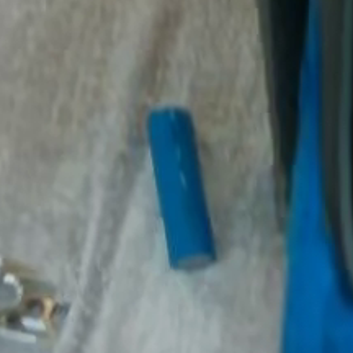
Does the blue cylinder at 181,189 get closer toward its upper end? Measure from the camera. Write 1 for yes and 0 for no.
0
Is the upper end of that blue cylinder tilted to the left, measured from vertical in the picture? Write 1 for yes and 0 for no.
1
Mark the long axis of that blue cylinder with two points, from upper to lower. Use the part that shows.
166,107 and 195,268
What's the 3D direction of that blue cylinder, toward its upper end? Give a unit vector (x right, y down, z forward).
[-0.14, -0.89, 0.44]
